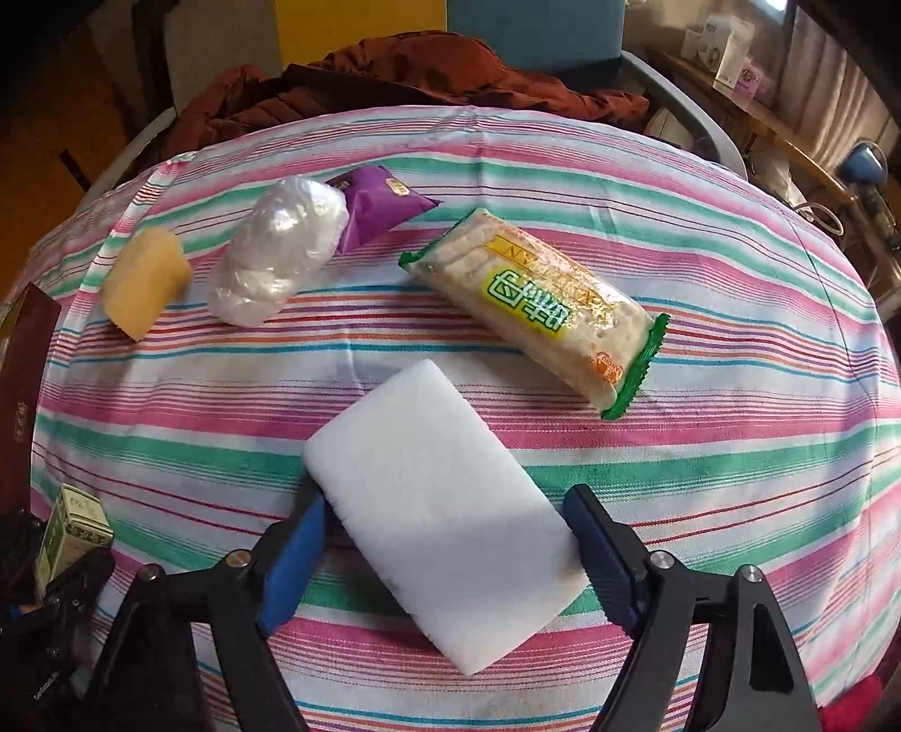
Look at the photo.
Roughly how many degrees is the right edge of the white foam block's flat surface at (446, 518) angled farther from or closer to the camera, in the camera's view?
Closer to the camera by 1°.

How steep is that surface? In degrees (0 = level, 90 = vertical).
1°.

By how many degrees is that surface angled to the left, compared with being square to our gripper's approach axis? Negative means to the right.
1

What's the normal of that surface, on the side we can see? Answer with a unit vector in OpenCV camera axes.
x=-0.01, y=-0.42, z=-0.91

